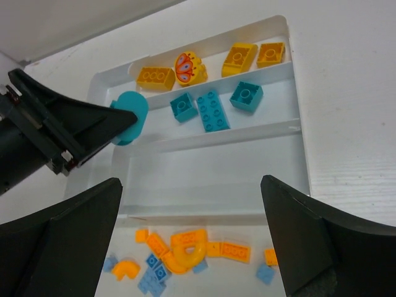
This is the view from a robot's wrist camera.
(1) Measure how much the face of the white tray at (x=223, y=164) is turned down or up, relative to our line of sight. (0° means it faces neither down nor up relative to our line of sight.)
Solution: up by 18 degrees
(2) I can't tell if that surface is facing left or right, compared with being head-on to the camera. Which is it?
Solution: left
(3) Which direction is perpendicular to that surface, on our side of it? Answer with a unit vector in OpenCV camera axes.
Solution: x=-0.42, y=-0.34, z=-0.84
